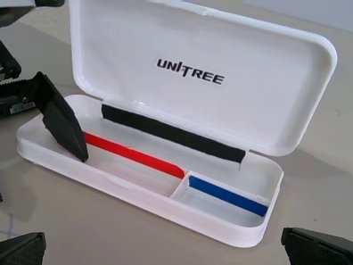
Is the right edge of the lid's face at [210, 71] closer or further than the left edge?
closer
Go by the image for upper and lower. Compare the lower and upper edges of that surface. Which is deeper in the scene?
the lower edge
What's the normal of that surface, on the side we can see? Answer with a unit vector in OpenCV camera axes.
(-0.42, 0.43, -0.80)
